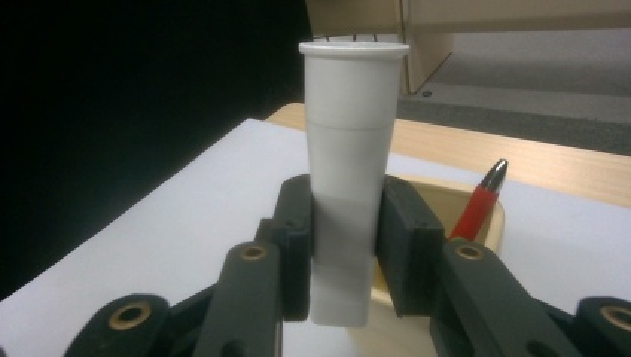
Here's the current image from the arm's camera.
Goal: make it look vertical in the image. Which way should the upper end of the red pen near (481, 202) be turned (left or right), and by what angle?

turn it left by 27°

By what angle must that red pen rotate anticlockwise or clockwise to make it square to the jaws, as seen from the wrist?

turn it anticlockwise by 24°

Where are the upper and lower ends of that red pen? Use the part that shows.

(504, 158) and (460, 243)

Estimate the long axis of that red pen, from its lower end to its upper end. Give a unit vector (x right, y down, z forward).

(0.41, -0.91, -0.12)

